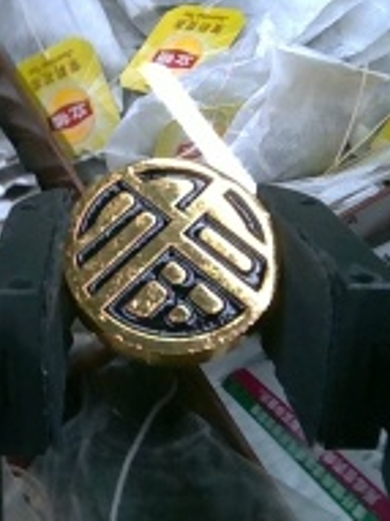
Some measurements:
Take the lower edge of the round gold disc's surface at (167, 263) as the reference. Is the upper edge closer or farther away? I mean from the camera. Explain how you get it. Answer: Normal (right, down, forward): x=0.03, y=-0.44, z=-0.90
Result: Farther away
